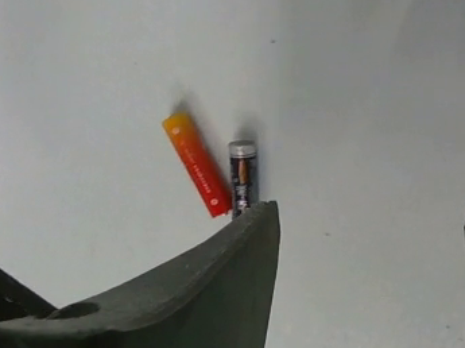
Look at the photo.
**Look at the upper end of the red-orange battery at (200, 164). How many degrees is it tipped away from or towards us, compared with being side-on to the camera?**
away from us by 3°

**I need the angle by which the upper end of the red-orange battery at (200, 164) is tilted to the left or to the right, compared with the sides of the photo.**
to the left by 27°

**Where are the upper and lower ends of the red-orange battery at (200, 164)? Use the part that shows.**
(174, 114) and (225, 213)

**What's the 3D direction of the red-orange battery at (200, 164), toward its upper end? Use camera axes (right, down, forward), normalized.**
(-0.45, -0.89, 0.01)

